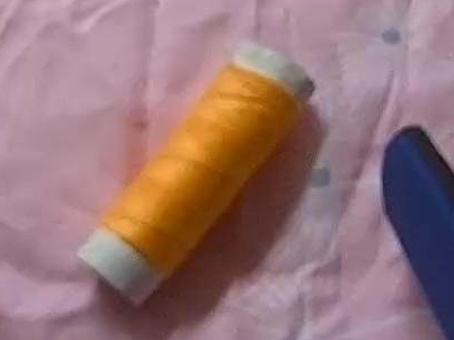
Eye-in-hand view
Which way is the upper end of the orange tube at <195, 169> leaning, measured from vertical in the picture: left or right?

right

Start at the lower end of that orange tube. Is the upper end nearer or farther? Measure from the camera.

farther

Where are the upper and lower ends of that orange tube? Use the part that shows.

<280, 52> and <106, 282>

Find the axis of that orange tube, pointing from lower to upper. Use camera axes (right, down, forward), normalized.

(0.56, -0.78, 0.28)

